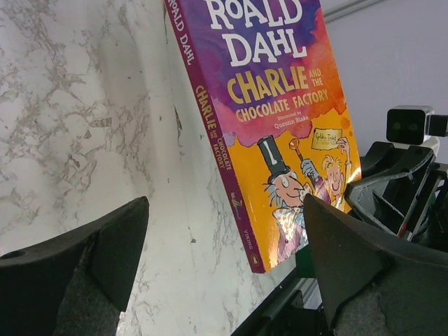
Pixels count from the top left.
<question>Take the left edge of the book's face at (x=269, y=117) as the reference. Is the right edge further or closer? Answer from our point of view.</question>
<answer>Further.</answer>
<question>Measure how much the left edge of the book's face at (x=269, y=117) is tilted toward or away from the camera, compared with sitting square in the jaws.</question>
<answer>32° toward.</answer>
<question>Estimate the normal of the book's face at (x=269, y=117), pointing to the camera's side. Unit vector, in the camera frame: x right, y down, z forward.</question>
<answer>x=0.52, y=-0.10, z=-0.85</answer>
